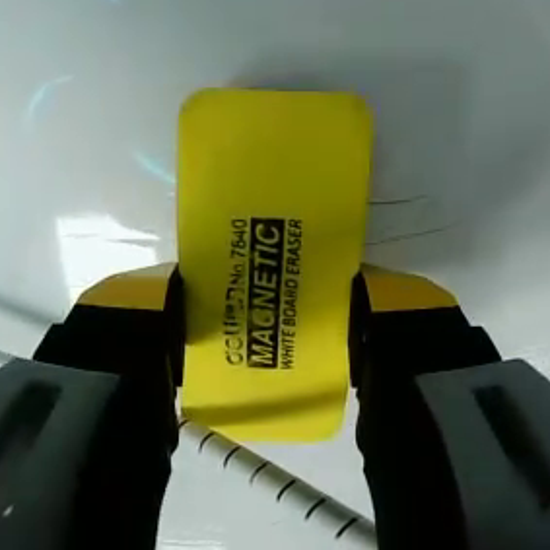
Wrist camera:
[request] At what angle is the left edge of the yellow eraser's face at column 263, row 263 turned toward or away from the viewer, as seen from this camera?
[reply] 0 degrees
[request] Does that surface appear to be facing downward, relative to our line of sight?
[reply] yes
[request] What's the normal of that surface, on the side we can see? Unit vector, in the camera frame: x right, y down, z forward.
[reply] [0.02, 0.32, -0.95]
